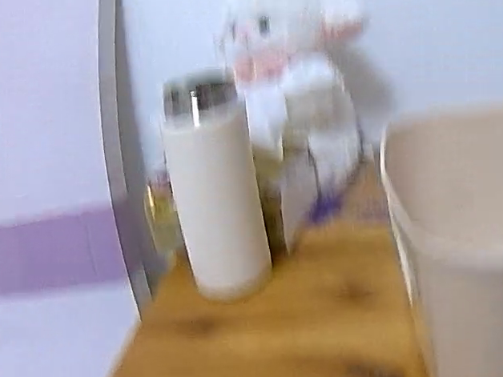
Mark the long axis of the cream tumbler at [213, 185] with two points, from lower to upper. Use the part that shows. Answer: [237, 295] and [198, 73]
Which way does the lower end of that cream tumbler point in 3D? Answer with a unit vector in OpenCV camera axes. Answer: (0.17, 0.93, 0.34)
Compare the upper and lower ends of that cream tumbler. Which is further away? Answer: The lower end.
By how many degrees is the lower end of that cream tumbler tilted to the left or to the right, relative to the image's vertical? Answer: To the right by 10°.
